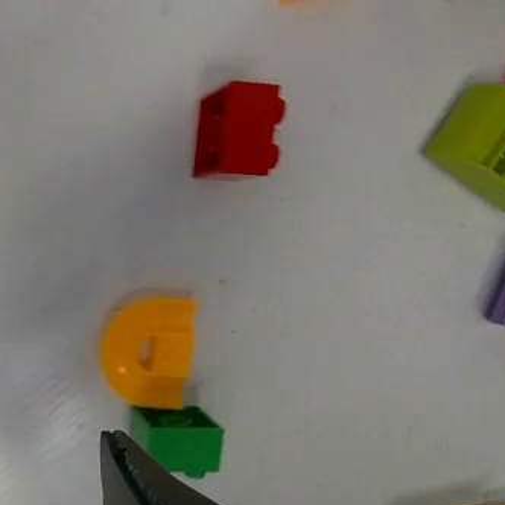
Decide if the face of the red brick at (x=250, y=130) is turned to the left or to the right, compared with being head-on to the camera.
Right.
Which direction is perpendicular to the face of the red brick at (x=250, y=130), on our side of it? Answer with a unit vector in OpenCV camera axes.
[0.41, 0.06, -0.91]
